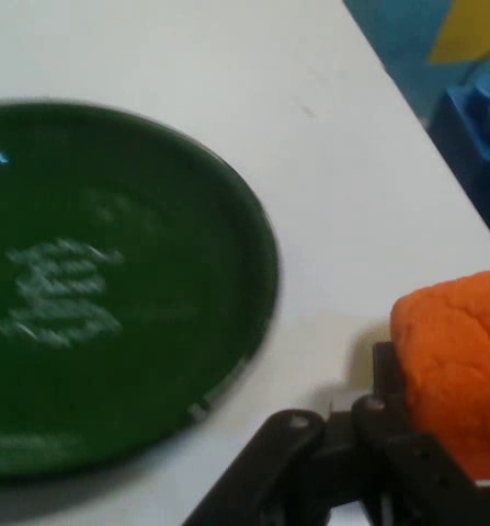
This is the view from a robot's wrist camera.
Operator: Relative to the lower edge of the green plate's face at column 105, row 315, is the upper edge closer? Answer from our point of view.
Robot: No.
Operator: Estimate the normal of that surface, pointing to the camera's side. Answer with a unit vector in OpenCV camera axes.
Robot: [0.14, -0.58, -0.80]
